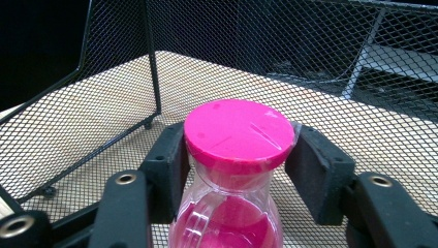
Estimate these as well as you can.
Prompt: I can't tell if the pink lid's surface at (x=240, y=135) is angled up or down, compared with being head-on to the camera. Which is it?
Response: up

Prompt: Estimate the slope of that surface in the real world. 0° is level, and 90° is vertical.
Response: 4 degrees

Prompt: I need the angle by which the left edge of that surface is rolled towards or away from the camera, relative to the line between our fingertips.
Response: towards the camera by 2 degrees

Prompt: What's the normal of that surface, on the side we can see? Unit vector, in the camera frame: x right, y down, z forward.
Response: [0.04, -0.83, -0.55]

